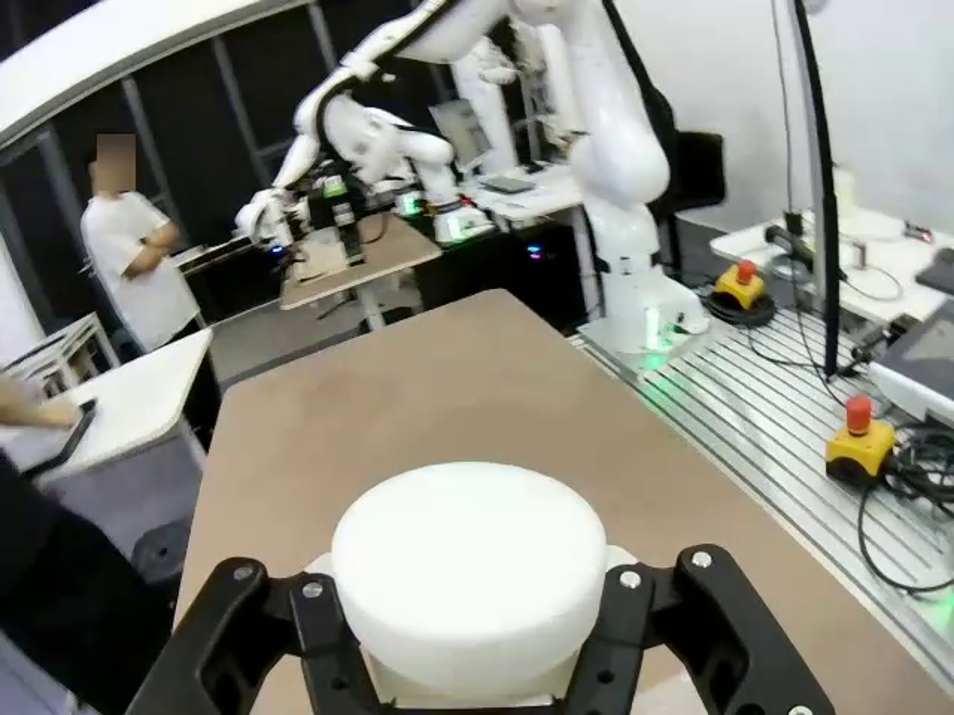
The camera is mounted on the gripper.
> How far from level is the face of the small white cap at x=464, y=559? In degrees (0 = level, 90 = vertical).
9 degrees.
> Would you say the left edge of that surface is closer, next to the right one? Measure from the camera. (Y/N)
N
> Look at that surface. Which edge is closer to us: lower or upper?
Lower.
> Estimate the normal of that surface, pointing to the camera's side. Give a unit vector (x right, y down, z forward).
(-0.10, -0.91, -0.40)
